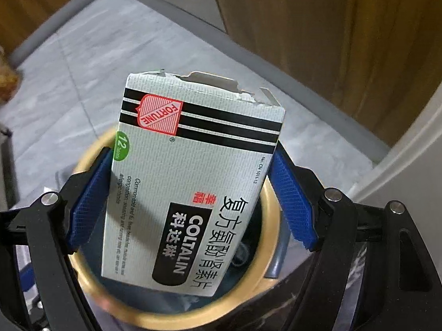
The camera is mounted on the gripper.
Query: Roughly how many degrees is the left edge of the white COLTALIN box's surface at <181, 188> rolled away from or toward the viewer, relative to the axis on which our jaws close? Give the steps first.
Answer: Normal (right, down, forward): (0.12, 0.38, -0.92)
Line between the fingertips: (0.99, -0.02, 0.12)
Result: 0 degrees.
